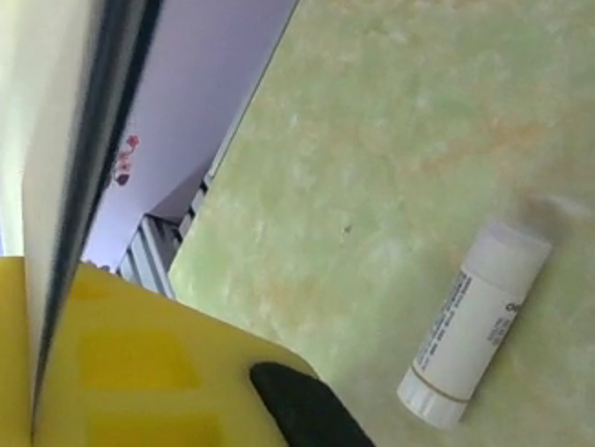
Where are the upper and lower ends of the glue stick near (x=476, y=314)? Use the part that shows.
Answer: (x=530, y=211) and (x=422, y=419)
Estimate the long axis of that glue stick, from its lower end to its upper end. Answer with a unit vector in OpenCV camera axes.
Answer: [0.43, -0.87, -0.25]
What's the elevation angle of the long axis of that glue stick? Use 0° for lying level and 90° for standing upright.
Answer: 1 degree.
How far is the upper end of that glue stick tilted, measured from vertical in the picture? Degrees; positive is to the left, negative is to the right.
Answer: -27
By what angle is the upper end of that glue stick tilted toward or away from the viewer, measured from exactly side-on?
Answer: Toward by 14 degrees.
